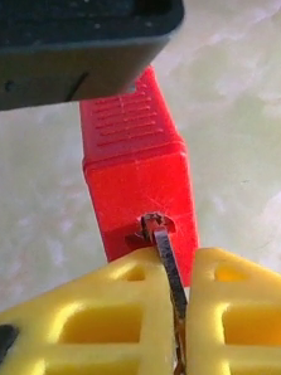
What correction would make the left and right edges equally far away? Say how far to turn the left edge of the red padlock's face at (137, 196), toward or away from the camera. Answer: turn it 6 degrees away from the camera
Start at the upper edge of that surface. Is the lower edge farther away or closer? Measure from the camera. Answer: farther away
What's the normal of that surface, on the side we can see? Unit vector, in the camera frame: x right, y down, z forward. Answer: (0.10, 0.56, -0.82)
